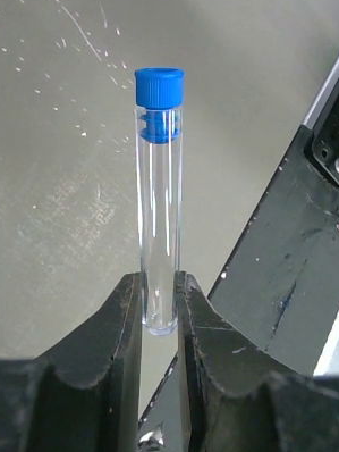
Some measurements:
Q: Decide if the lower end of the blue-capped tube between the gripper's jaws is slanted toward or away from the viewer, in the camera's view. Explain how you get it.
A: Ends: lower (159, 334); upper (159, 68)
Axis, upper to lower (right, down, forward): x=-0.01, y=0.87, z=0.50
Result: Away
